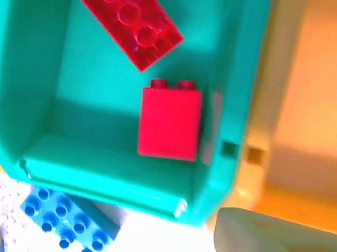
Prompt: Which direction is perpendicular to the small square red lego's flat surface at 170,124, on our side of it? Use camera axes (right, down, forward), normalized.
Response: x=-0.04, y=0.11, z=-0.99

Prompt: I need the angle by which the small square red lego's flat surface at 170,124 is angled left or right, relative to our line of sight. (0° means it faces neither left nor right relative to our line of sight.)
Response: 2 degrees left

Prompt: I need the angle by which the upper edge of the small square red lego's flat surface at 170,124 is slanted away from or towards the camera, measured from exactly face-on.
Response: 6 degrees towards

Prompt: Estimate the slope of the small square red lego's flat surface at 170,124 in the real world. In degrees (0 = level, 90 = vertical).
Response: 3 degrees

